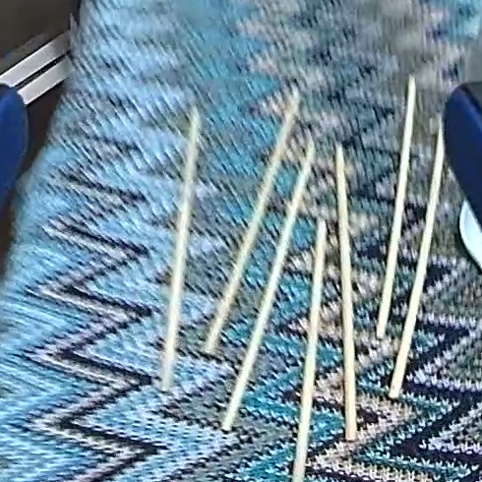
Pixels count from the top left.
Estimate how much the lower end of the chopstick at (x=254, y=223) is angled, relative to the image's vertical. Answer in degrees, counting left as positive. 19
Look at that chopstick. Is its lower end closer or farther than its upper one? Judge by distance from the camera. Closer.
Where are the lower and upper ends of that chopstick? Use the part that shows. (x=206, y=355) and (x=297, y=89)
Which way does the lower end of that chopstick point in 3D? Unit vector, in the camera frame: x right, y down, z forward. x=-0.29, y=0.87, z=-0.40
